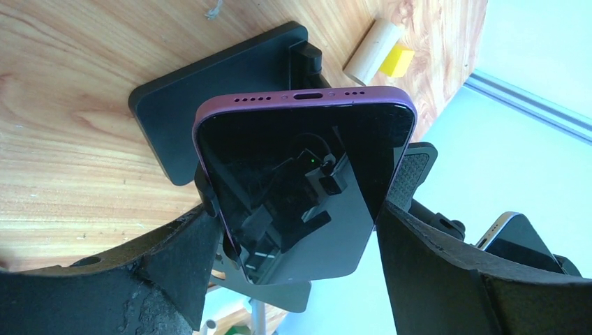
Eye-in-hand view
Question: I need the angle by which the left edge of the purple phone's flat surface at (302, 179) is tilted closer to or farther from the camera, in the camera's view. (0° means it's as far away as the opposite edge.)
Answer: 7° closer

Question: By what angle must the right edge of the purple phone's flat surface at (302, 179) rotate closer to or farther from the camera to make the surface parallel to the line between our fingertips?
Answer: turn it 5° closer to the camera

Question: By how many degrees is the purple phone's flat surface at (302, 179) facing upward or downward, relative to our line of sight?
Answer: 45° down

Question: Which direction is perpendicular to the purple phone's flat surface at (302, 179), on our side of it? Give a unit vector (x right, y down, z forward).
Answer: [0.08, 0.68, -0.73]

